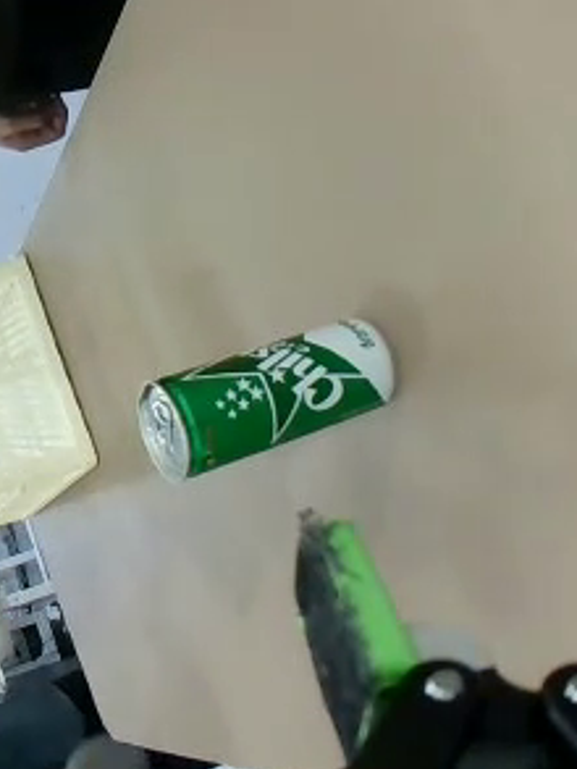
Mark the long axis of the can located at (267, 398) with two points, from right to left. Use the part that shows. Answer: (389, 353) and (144, 441)
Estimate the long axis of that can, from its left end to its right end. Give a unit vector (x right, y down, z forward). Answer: (0.80, -0.29, 0.52)
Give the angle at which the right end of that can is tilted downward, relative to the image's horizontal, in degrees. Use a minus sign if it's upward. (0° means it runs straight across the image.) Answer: -20
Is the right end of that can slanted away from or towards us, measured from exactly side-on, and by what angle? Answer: 30 deg away
